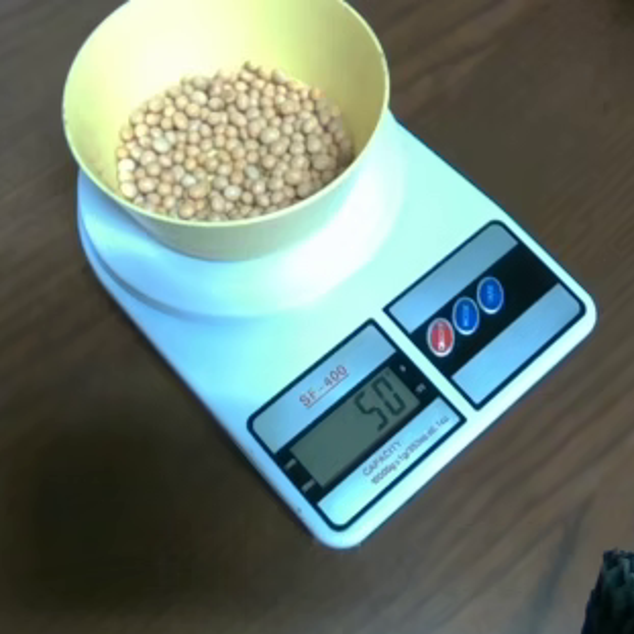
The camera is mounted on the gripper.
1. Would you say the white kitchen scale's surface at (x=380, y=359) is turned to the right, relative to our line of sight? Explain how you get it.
Normal (right, down, forward): [0.08, -0.38, -0.92]
Result: Yes.
